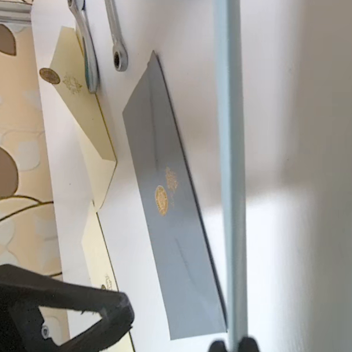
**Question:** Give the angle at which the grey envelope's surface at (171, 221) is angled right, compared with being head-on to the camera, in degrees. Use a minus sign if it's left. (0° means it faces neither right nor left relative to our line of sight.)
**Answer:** -65

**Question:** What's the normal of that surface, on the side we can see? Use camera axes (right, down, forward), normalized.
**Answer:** (-0.89, 0.13, -0.44)

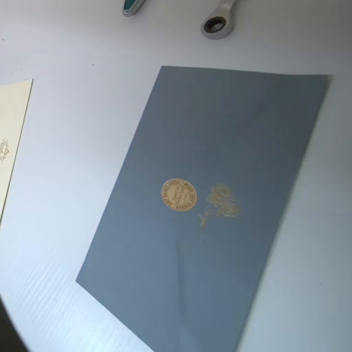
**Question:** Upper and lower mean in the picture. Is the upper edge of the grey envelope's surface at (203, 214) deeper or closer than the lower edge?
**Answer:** Deeper.

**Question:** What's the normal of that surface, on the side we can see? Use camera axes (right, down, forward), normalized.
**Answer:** (-0.39, -0.28, -0.88)

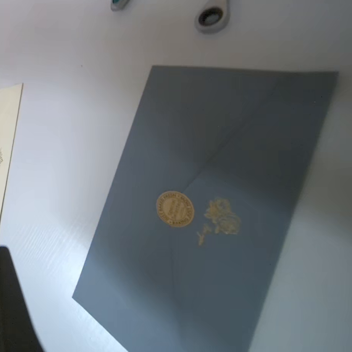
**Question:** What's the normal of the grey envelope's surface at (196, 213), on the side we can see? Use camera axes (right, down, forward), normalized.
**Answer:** (-0.27, -0.14, -0.95)

